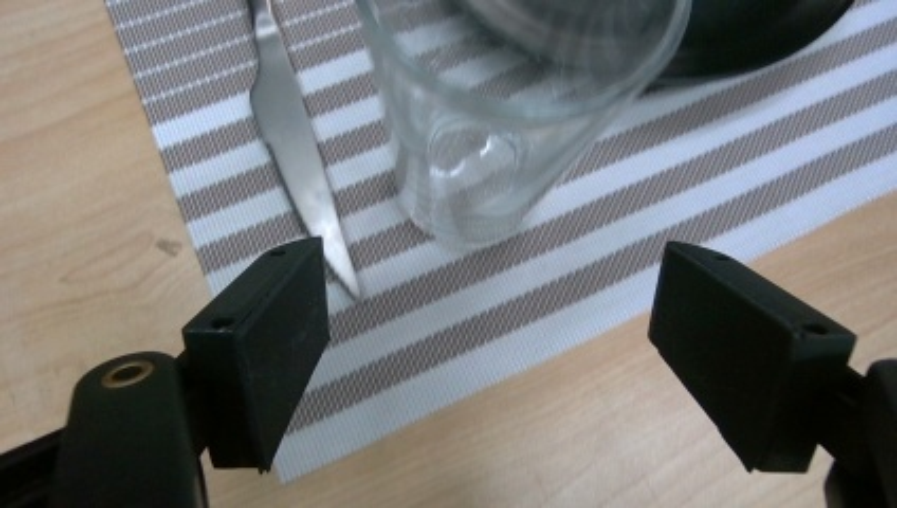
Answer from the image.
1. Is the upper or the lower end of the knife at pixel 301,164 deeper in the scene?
Upper.
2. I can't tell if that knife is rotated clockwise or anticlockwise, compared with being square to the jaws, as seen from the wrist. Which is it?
Anticlockwise.
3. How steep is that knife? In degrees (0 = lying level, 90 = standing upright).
0 deg.
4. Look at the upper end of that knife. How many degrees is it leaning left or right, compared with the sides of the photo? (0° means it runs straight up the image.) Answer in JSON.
{"direction": "left", "degrees": 18}
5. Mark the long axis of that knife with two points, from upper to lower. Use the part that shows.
247,1 and 348,303
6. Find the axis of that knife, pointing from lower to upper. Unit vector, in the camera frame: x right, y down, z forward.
[-0.35, -0.92, 0.18]
